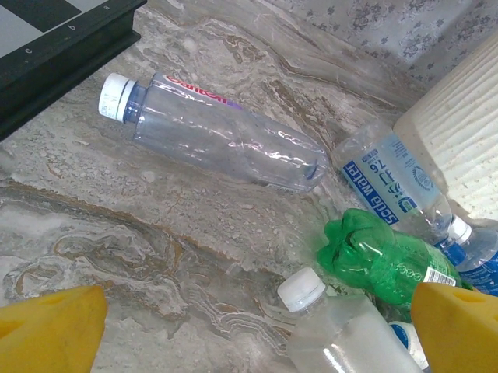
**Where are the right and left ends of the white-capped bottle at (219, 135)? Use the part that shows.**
(324, 175) and (101, 92)

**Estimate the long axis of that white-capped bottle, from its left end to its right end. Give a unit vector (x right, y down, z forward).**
(0.91, 0.30, 0.28)

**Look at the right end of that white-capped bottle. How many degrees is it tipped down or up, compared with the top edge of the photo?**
Down by 20°.

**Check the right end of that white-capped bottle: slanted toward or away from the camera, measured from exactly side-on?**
Away from the camera.

